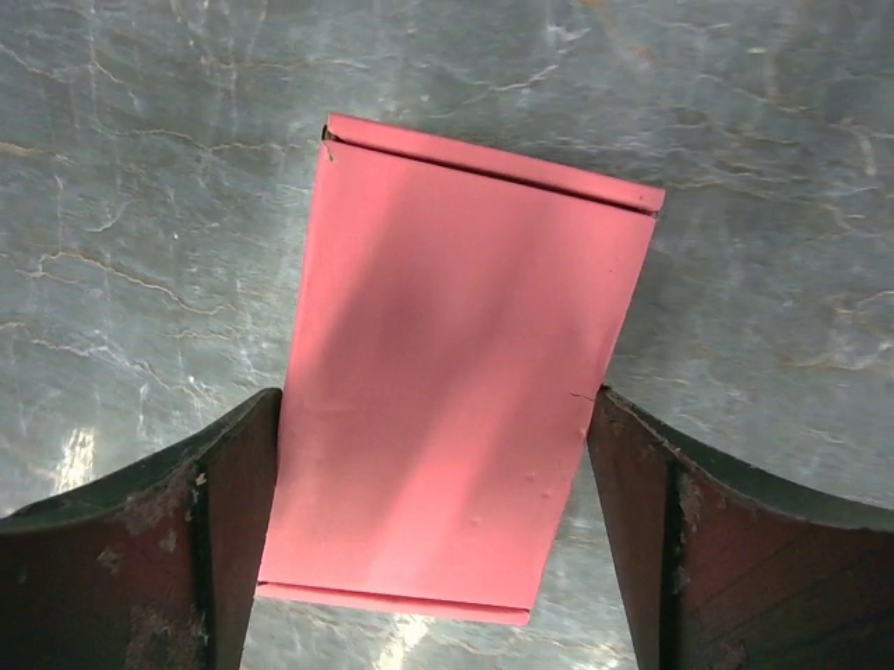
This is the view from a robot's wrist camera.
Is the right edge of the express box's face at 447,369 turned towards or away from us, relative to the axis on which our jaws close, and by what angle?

4° away

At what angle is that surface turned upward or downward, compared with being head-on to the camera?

19° down

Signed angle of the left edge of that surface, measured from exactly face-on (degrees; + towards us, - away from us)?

5

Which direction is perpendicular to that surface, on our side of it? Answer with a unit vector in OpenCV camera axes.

[0.08, 0.26, -0.96]

